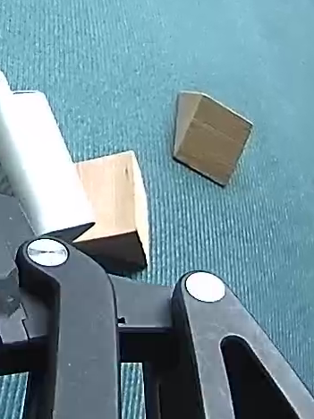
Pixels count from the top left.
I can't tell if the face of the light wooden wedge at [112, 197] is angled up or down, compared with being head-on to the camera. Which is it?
Up
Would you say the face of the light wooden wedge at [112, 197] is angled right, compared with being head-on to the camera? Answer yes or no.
No
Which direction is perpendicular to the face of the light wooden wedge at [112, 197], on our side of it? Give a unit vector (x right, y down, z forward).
x=-0.09, y=-0.45, z=-0.89
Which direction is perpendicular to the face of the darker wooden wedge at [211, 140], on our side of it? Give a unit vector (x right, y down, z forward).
x=0.36, y=0.22, z=-0.91
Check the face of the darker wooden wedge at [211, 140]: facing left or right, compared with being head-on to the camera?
Right
